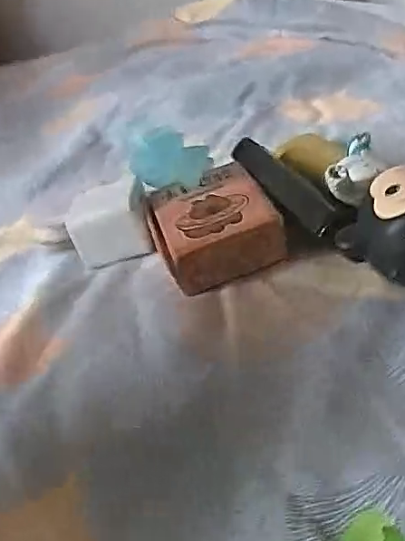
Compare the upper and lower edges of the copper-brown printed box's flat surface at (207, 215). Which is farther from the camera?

upper

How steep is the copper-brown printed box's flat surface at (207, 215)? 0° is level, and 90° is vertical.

0°

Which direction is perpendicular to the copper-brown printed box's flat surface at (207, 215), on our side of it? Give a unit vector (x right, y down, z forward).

(-0.27, -0.75, -0.60)

